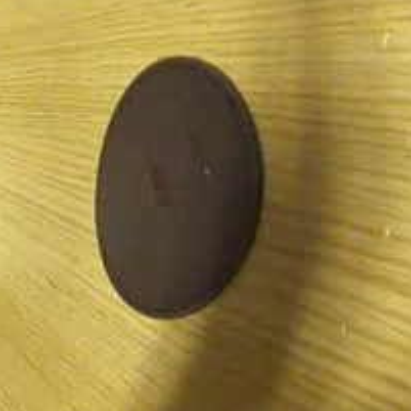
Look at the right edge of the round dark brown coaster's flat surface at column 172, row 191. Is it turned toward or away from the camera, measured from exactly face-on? toward
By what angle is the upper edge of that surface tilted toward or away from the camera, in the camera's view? 7° away
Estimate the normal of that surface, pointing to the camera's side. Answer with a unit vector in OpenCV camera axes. (-0.77, -0.07, -0.64)
